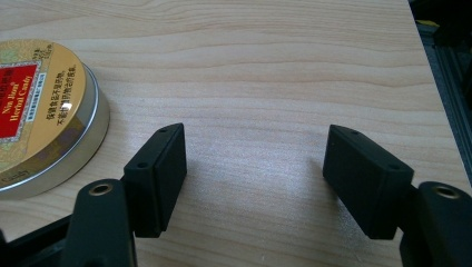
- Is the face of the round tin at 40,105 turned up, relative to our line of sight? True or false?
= True.
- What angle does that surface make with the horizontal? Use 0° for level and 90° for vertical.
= 1°.
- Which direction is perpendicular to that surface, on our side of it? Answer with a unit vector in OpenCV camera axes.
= (0.02, -0.48, -0.88)
